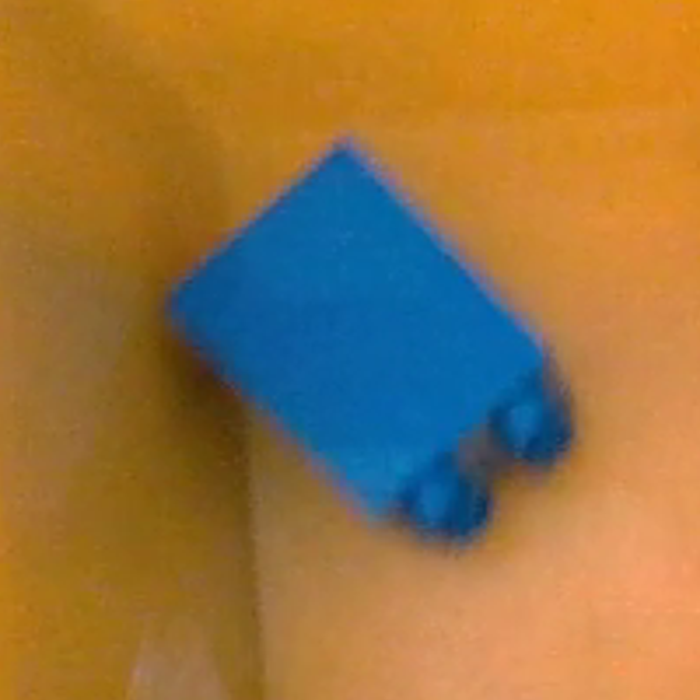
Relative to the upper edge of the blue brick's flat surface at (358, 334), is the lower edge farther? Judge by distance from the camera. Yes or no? no
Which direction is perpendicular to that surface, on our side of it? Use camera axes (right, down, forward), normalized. [-0.24, -0.26, -0.93]
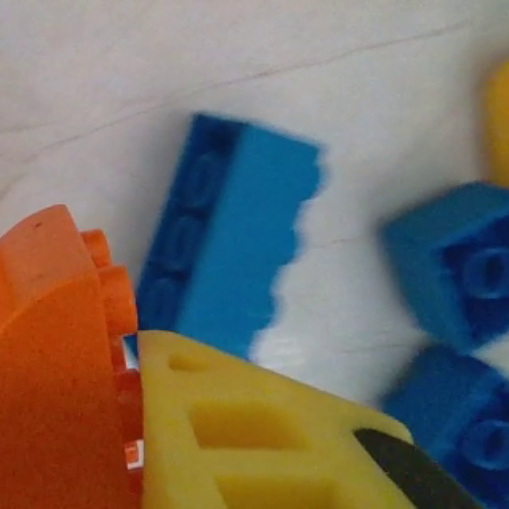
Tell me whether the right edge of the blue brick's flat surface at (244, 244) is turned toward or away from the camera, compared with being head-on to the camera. away from the camera
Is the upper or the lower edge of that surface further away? the lower edge
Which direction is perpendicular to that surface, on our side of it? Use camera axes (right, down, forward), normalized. [0.41, 0.29, -0.86]
